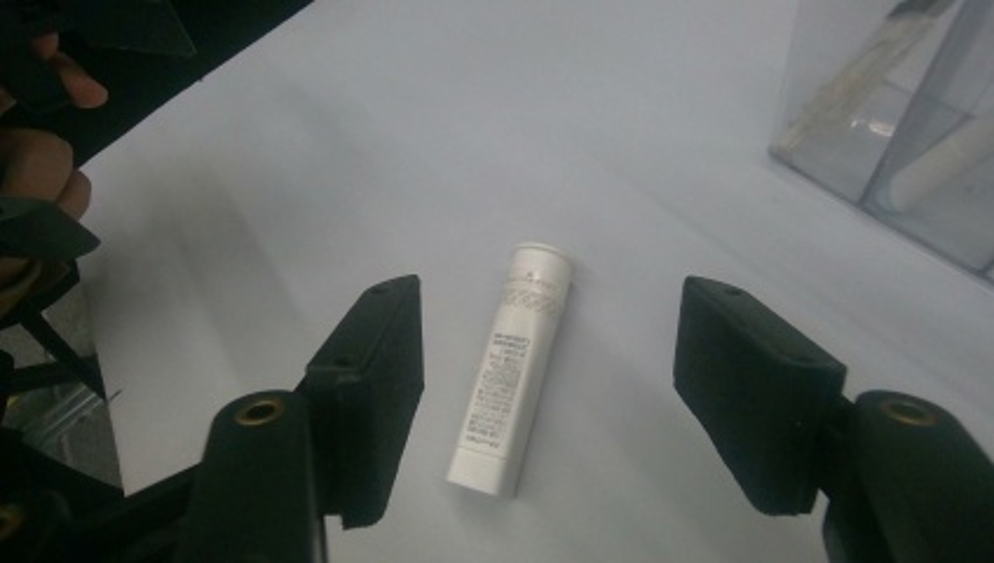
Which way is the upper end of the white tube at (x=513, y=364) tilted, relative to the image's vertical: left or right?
right
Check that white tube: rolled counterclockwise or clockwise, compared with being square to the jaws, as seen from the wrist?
clockwise
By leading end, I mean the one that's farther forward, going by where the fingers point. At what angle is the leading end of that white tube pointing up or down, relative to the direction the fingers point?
up by 51 degrees
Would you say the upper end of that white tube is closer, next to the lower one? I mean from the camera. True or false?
false
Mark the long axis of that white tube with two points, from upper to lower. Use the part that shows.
(x=546, y=246) and (x=477, y=490)
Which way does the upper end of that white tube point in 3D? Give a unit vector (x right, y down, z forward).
(0.28, -0.89, 0.35)
